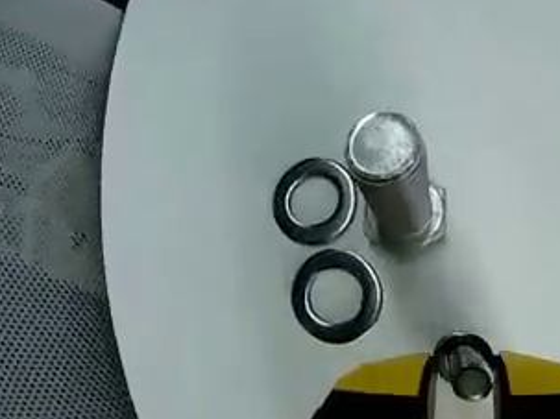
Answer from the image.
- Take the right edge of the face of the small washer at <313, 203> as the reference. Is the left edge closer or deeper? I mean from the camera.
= deeper
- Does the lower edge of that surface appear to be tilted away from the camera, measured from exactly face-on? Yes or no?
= no
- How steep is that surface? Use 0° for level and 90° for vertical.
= 1 deg
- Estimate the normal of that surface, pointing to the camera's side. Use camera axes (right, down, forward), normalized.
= [-0.40, -0.29, -0.87]
